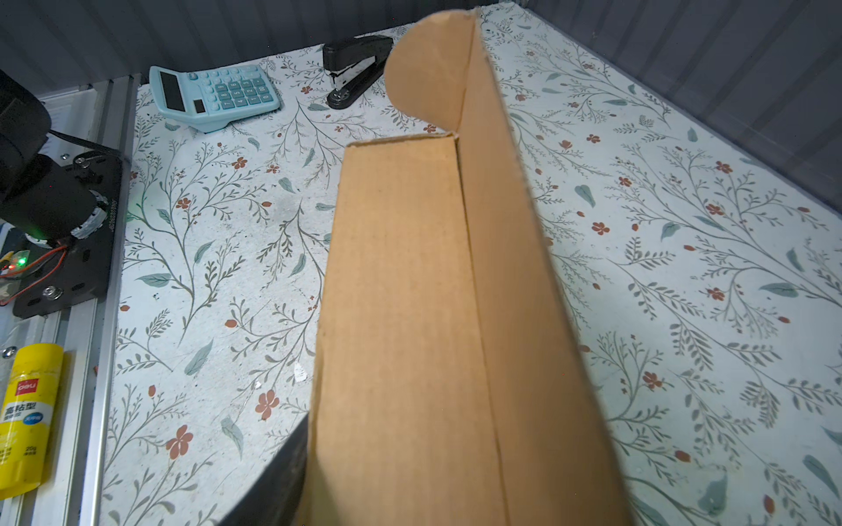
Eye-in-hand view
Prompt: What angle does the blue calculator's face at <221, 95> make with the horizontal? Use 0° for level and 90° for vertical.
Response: 9°

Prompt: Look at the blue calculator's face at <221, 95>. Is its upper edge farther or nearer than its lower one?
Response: farther

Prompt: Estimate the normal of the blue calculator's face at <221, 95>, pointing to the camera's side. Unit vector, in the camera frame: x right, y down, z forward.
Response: (0.17, -0.56, -0.81)

